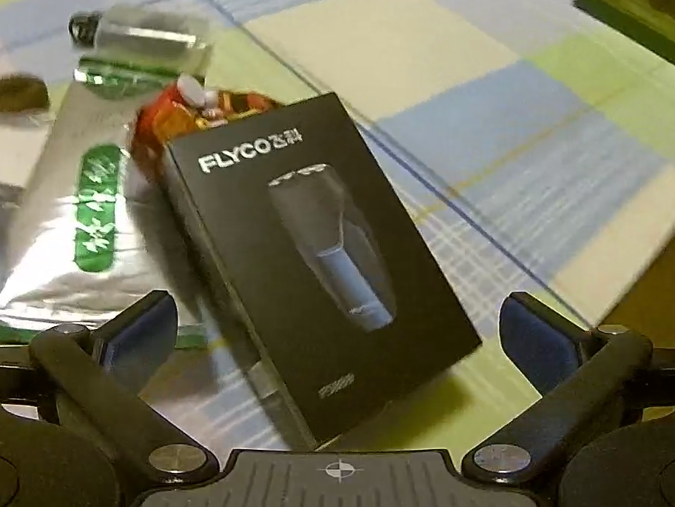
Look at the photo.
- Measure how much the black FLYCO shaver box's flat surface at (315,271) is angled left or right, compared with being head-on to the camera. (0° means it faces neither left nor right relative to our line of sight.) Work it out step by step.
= Normal (right, down, forward): [0.27, -0.34, -0.90]
Result: 14° right
